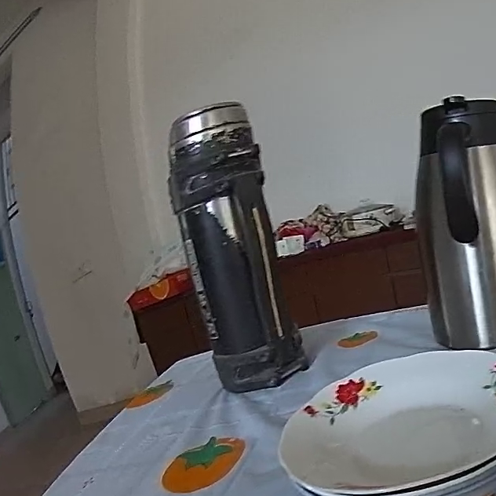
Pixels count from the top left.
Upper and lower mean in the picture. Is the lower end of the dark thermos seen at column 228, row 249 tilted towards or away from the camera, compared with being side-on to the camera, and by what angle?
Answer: 0 deg
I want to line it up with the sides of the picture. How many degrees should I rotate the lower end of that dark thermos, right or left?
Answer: turn it 12 deg left
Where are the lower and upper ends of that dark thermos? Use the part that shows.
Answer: column 266, row 390 and column 207, row 106
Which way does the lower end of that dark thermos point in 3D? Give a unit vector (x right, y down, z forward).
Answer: x=0.25, y=0.97, z=0.02
